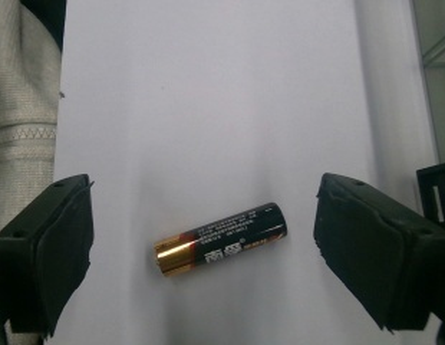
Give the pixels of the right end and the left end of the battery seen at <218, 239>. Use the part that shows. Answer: <282, 215> and <156, 262>
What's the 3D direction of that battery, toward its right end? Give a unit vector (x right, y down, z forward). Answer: (0.93, -0.35, 0.12)
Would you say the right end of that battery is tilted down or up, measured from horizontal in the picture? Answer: up
